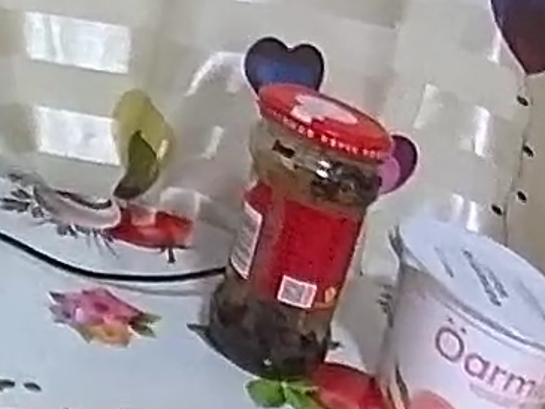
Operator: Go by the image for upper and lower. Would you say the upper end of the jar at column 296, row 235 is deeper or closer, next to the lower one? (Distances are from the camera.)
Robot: closer
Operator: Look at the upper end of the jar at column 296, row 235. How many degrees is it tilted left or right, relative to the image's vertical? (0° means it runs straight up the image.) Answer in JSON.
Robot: {"direction": "right", "degrees": 17}
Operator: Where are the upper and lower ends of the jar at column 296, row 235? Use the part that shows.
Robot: column 335, row 98 and column 250, row 370
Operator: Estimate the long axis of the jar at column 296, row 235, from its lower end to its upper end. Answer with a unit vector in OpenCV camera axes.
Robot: (0.31, -0.89, -0.33)
